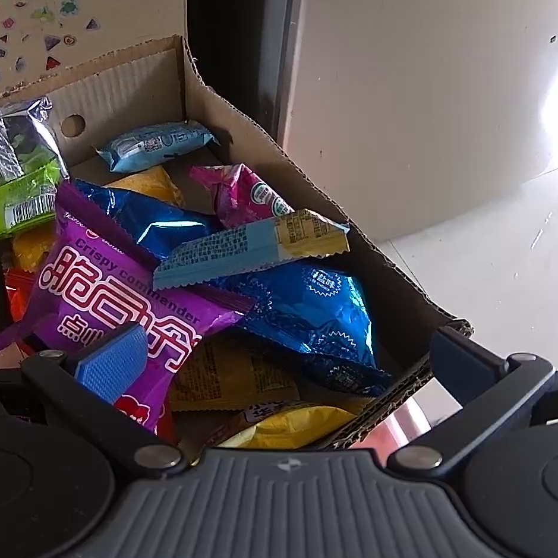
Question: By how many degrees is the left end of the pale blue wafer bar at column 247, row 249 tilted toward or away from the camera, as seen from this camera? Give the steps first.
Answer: Ends: left column 149, row 274; right column 346, row 223
Axis, right to left (right, down, forward): [-0.96, 0.24, 0.14]
Result: Away by 12 deg

